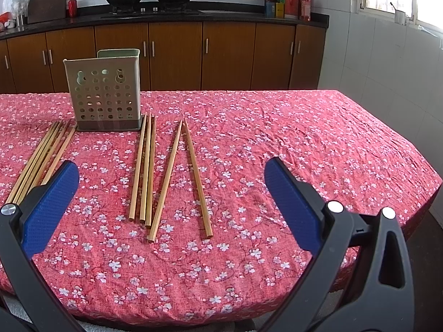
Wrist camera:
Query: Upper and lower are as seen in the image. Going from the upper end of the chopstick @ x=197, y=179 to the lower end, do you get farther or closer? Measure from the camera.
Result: closer
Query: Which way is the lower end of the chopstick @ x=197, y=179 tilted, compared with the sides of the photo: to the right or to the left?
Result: to the right
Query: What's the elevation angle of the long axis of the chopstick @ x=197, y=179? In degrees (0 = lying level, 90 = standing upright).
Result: 0°
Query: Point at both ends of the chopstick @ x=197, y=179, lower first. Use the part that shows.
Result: x=210, y=237 and x=184, y=120
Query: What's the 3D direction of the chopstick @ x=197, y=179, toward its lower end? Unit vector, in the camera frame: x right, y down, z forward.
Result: [0.24, 0.66, -0.71]
